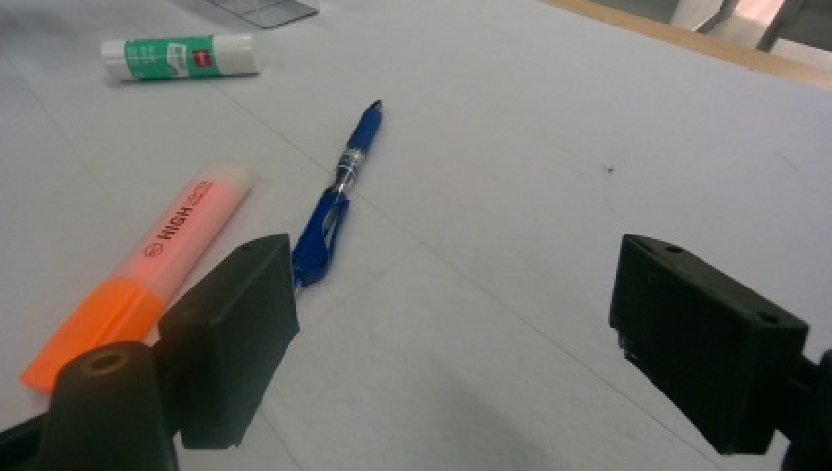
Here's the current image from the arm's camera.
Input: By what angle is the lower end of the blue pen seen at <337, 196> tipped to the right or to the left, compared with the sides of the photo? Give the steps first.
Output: Ends: lower <296, 291>; upper <378, 100>
Result: left by 23°
